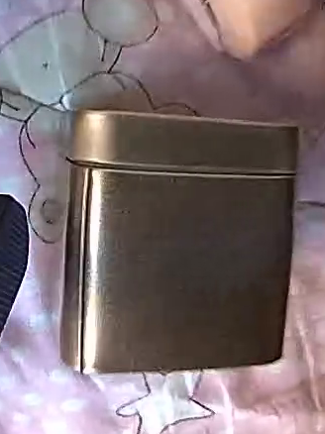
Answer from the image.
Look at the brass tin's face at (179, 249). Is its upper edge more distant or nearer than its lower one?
Nearer
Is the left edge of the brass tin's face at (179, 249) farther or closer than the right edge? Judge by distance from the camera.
Closer
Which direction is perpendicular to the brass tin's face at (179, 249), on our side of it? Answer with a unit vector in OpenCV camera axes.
(0.21, 0.19, -0.96)
